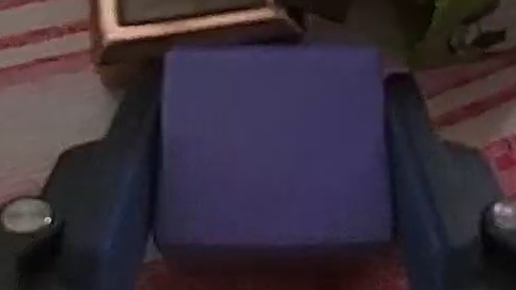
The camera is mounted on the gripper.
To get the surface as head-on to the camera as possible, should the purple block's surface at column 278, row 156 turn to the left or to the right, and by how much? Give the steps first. Normal (right, down, forward): x=0.01, y=-0.35, z=-0.94
Result: turn it left by 2°
